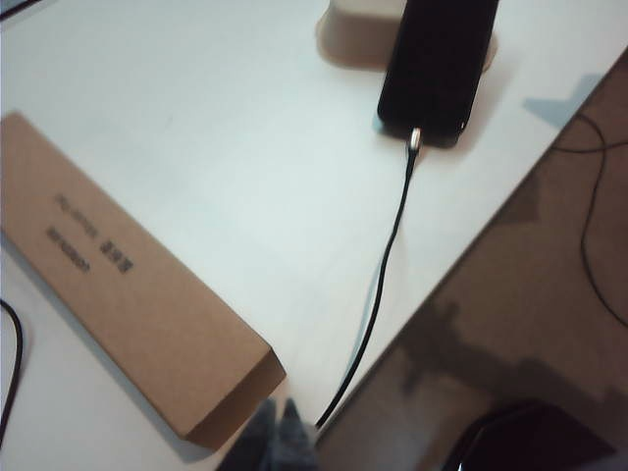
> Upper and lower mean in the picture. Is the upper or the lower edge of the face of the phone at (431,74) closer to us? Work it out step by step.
Normal (right, down, forward): [-0.14, -0.14, -0.98]
Result: The lower edge
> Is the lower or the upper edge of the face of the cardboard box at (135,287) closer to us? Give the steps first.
Normal (right, down, forward): [-0.04, -0.49, -0.87]
Result: The lower edge
